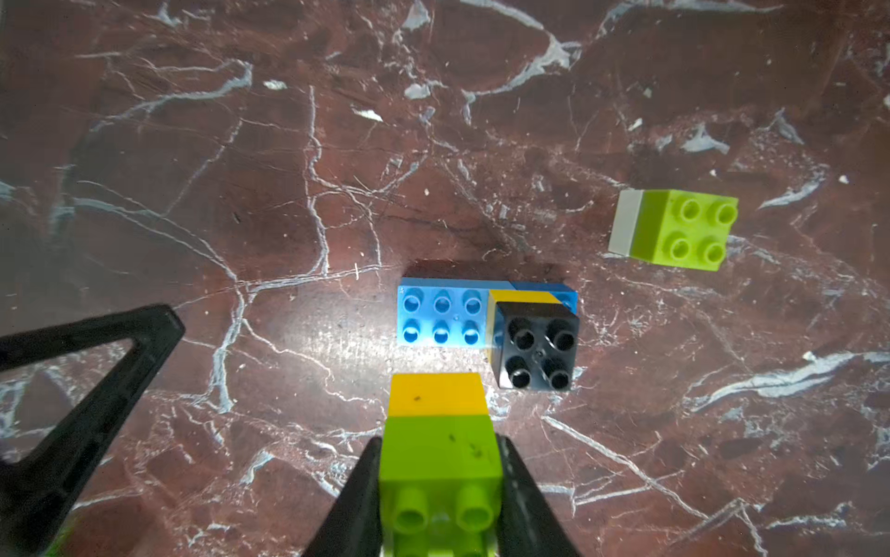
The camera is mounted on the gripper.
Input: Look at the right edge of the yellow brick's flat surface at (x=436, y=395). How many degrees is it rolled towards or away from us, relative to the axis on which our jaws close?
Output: Towards us by 1°.
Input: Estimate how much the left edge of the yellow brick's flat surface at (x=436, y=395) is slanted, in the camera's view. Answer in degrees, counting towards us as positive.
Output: -2
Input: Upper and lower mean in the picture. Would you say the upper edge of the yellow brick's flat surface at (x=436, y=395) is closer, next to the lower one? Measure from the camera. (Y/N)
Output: N
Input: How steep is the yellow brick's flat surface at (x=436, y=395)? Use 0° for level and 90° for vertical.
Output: 85°.
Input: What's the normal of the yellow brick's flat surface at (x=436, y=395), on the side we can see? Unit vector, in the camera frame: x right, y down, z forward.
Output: [-0.01, -0.95, -0.31]
